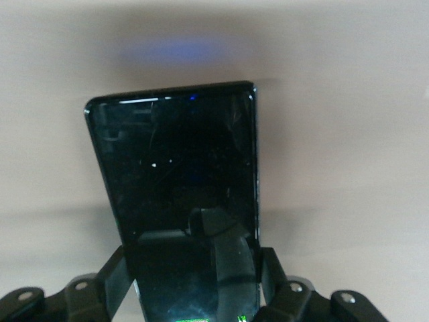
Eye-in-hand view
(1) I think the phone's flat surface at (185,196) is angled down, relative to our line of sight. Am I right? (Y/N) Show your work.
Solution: Normal (right, down, forward): x=0.02, y=0.36, z=-0.93
Result: Y
